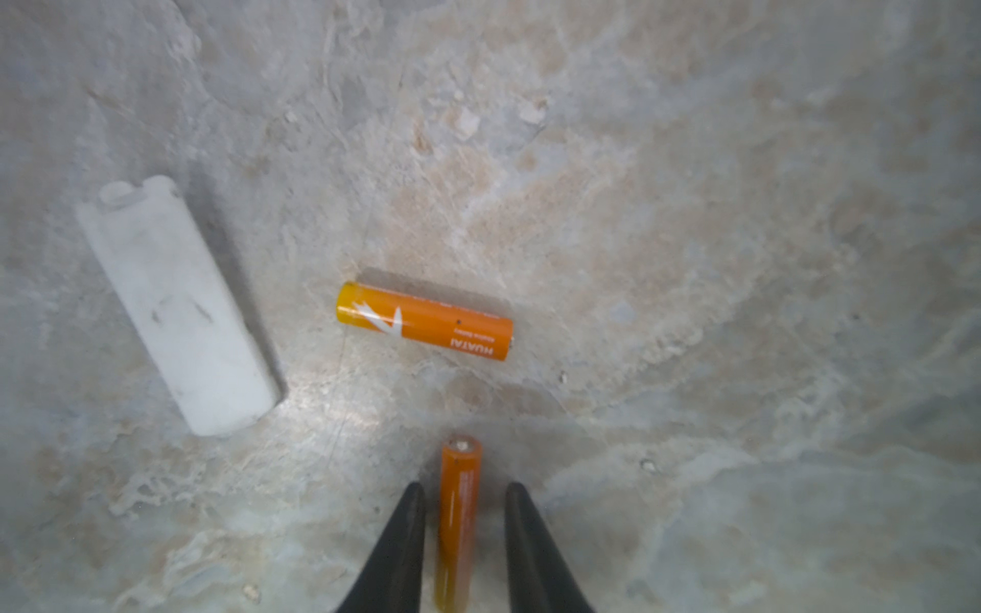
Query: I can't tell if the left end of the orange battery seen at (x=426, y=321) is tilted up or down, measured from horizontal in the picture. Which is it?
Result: up
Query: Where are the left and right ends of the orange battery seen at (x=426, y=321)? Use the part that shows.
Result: (x=337, y=298) and (x=510, y=343)
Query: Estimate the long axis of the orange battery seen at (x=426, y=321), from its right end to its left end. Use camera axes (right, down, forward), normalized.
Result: [-0.97, -0.24, -0.07]
